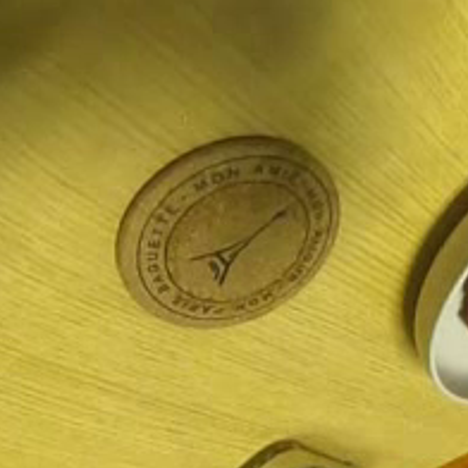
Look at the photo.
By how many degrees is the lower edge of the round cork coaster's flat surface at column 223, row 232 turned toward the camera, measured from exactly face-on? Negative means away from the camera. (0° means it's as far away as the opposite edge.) -36
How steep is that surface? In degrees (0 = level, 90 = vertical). 0 degrees
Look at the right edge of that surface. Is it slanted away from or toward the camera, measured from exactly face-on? Away from the camera
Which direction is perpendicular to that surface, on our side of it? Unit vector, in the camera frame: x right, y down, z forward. [0.41, 0.53, -0.74]
